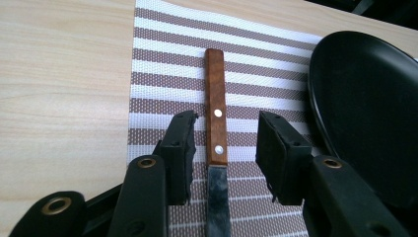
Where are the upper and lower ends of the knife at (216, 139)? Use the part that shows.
(215, 48) and (217, 236)

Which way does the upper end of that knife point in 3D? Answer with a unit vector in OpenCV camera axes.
[0.00, -0.91, 0.41]

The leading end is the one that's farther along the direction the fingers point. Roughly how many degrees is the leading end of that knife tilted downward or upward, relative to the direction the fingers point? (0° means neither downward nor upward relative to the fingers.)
up by 48 degrees

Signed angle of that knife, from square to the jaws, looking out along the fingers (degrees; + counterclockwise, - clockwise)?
0

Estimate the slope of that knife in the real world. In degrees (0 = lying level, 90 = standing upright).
2 degrees

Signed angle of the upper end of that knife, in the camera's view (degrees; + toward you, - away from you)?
-22

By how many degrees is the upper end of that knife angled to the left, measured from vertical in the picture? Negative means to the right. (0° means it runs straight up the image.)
1

